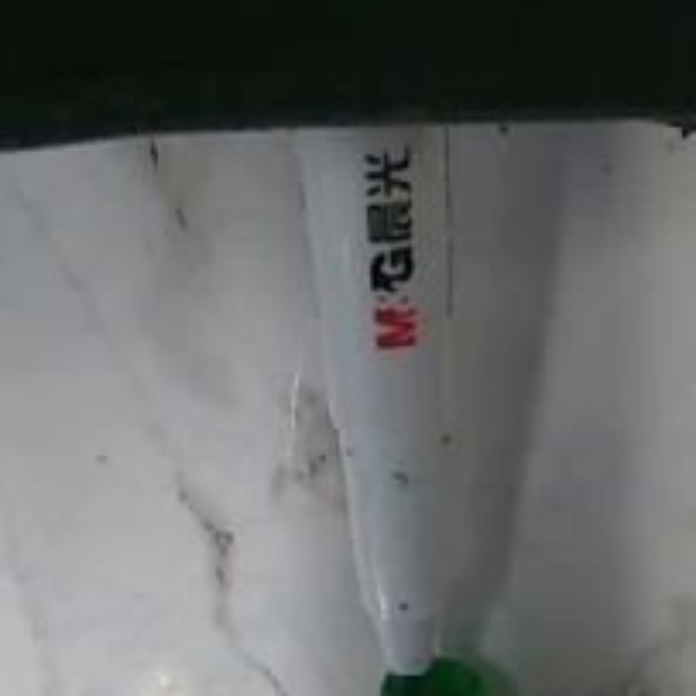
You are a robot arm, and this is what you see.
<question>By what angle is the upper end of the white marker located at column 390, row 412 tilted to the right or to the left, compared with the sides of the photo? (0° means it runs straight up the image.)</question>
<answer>4° to the left</answer>
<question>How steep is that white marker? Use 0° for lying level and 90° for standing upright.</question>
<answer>21°</answer>
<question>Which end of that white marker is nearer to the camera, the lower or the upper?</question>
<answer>The upper end</answer>
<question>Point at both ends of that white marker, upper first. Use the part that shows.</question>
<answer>column 371, row 129 and column 409, row 677</answer>
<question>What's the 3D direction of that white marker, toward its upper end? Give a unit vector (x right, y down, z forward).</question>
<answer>(-0.07, -0.81, -0.59)</answer>
